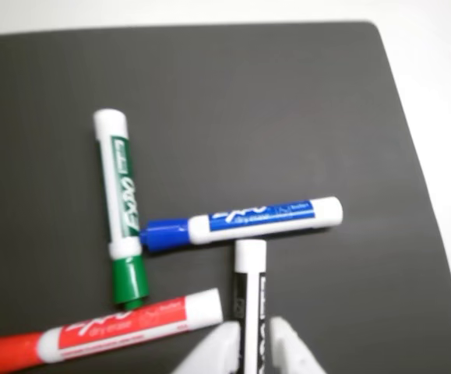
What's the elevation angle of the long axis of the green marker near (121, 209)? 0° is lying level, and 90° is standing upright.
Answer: 4 degrees
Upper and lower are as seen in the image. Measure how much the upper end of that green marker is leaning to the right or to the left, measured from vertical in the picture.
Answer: To the left by 6 degrees
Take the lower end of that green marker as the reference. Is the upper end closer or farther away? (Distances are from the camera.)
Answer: Farther away
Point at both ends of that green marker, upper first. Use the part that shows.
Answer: (110, 109) and (132, 309)
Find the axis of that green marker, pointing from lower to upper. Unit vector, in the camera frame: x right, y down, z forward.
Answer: x=-0.18, y=-0.96, z=0.21
